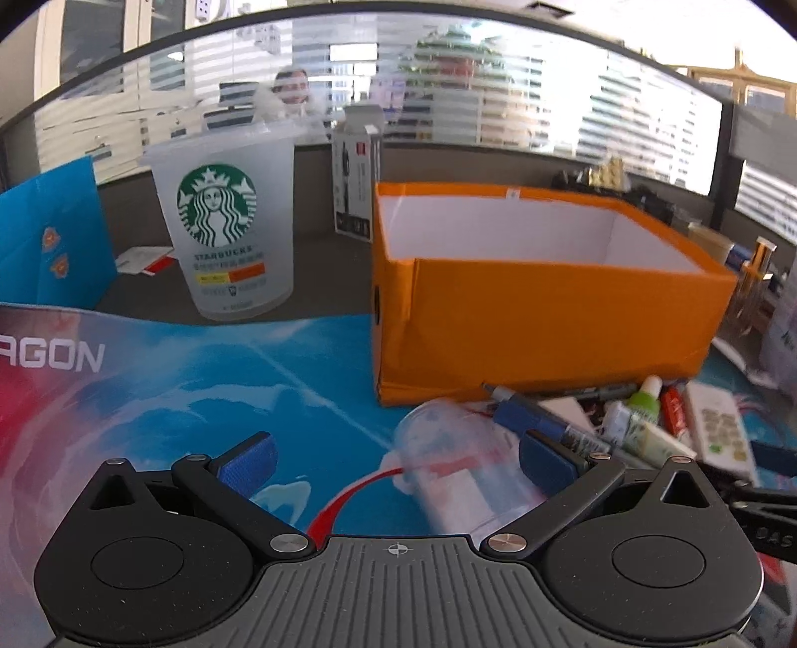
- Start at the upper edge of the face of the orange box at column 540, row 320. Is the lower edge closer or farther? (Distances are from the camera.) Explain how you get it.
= Normal (right, down, forward): (0.07, 0.51, -0.86)
Result: farther
